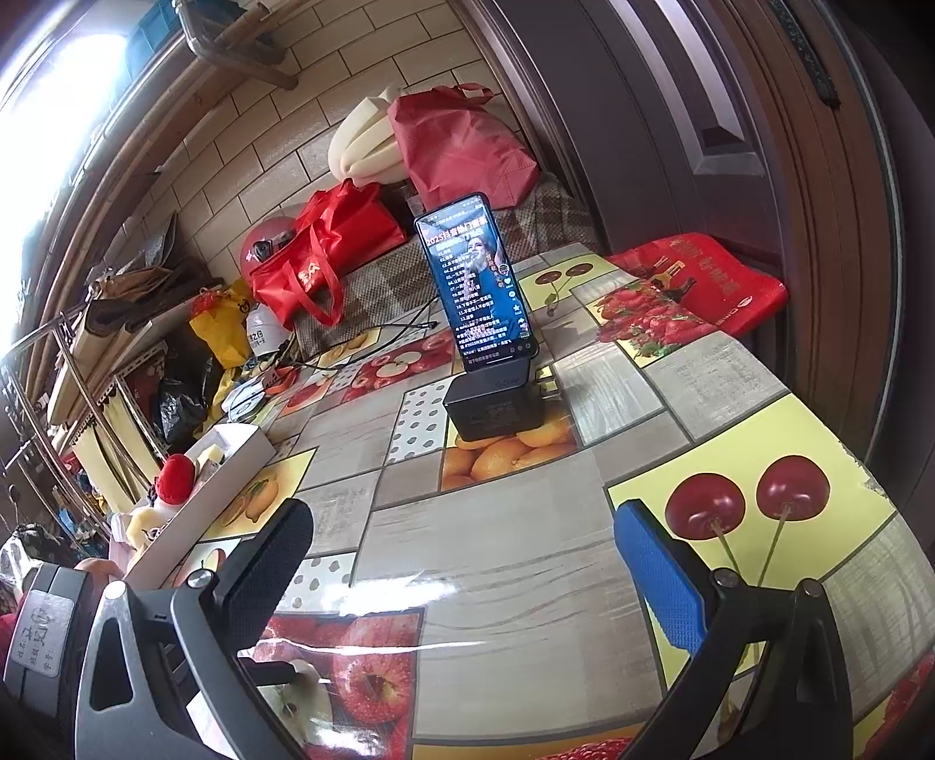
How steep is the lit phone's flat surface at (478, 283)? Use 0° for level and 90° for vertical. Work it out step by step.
Normal (right, down, forward): [-0.30, 0.27, -0.91]
Up: [-0.42, -0.79, -0.43]
Result: 72 deg
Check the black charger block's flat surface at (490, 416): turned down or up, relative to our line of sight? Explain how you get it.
Normal (right, down, forward): [-0.24, 0.49, -0.84]
Result: Down
